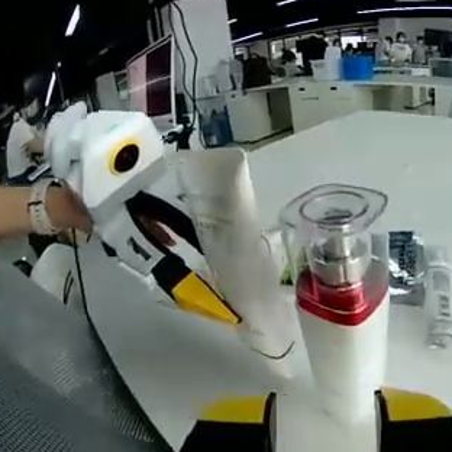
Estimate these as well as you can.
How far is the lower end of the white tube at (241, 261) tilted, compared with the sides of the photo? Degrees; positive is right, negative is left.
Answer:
20
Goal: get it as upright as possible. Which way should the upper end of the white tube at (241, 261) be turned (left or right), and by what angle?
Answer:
Turn it right by 2 degrees.
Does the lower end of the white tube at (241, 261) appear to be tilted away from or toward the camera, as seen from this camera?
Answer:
Away.
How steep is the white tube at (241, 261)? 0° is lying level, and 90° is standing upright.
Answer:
83 degrees.
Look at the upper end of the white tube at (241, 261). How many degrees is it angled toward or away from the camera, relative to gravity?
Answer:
Away by 7 degrees.
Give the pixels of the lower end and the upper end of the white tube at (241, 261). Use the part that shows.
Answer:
(288, 376) and (202, 144)
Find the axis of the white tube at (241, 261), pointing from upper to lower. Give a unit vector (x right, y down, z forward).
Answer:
[0.32, 0.89, 0.32]
